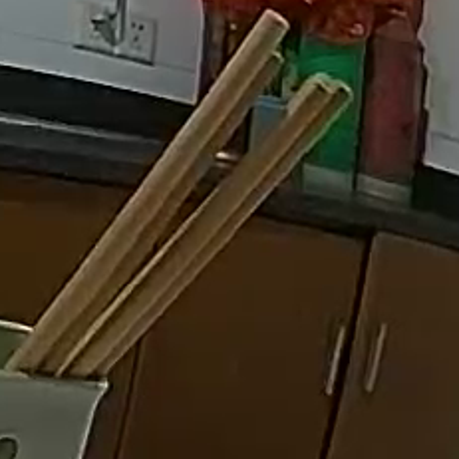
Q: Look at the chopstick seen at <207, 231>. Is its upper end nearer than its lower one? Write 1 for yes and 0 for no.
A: 1
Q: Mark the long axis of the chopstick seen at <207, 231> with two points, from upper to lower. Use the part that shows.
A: <338, 80> and <70, 381>
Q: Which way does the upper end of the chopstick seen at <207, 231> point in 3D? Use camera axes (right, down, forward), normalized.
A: [0.68, -0.71, -0.18]
